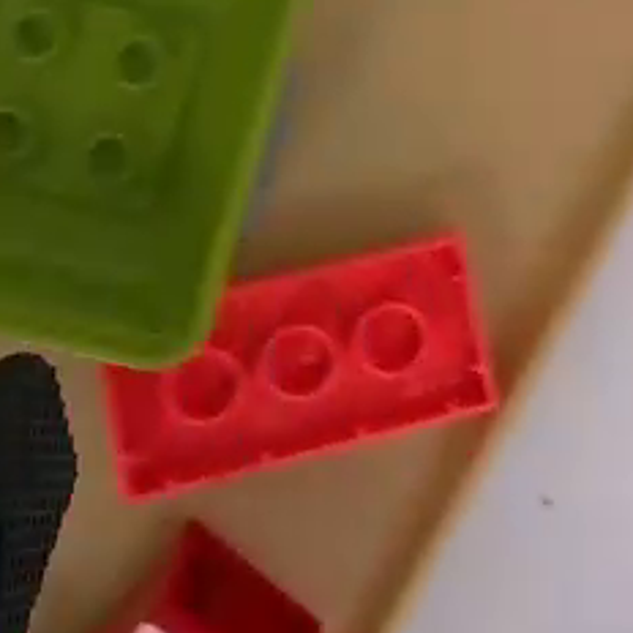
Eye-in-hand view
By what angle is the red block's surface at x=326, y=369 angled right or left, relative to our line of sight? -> 1 degree left
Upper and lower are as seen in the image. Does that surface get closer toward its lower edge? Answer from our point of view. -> no
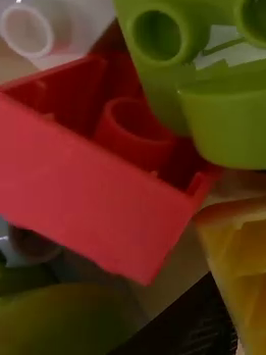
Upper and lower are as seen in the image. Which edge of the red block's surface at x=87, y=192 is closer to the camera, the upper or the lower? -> upper
